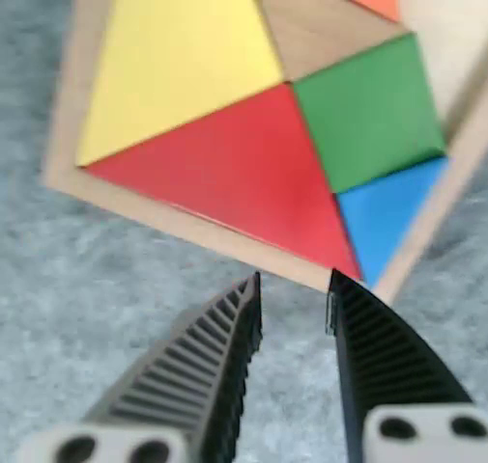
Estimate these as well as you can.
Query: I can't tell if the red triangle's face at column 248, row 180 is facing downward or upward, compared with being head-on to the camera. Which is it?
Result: downward
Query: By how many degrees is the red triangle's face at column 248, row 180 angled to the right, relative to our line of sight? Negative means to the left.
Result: -5
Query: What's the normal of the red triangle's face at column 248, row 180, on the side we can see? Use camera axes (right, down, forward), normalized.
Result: [-0.09, 0.46, -0.88]
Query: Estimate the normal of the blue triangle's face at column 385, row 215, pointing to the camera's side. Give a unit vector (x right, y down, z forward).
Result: [-0.09, 0.46, -0.88]
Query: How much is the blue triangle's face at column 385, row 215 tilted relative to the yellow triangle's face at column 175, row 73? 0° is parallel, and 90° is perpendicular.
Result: 5 deg
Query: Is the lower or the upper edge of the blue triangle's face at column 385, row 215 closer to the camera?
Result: the upper edge
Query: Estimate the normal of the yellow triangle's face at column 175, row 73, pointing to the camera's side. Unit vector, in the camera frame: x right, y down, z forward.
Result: [-0.13, 0.38, -0.92]
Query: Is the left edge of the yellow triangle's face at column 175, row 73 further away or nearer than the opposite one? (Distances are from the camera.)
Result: further away
